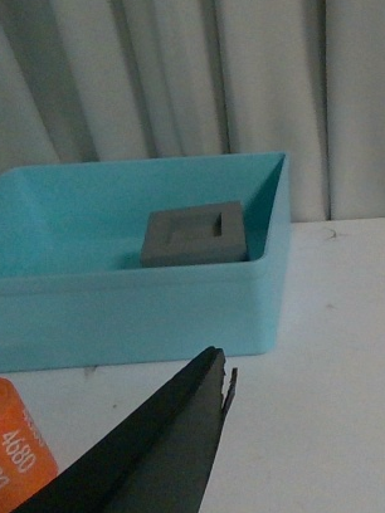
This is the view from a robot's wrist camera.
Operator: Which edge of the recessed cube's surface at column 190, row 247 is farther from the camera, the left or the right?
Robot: the left edge
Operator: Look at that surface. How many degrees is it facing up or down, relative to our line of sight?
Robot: up by 59 degrees
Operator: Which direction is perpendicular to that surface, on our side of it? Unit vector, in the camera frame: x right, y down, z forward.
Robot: [-0.19, -0.83, -0.52]
